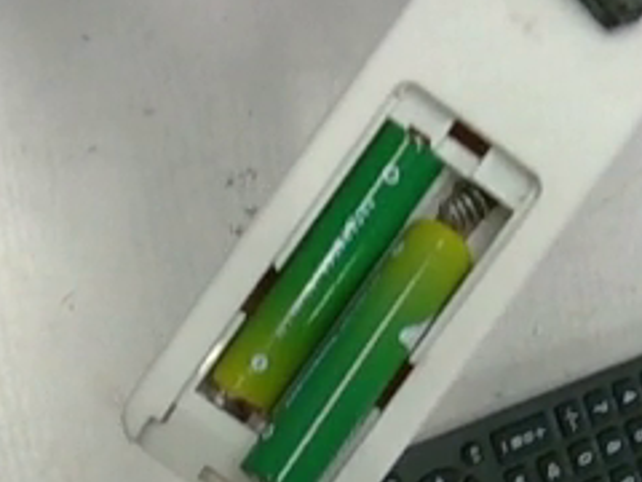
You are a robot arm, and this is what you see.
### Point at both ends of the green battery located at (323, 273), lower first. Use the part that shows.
(229, 404) and (421, 136)

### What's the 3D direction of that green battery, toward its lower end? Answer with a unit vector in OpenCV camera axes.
(-0.59, 0.81, -0.06)

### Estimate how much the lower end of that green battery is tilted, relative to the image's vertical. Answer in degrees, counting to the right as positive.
-36

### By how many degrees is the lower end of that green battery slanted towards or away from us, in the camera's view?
towards by 2°

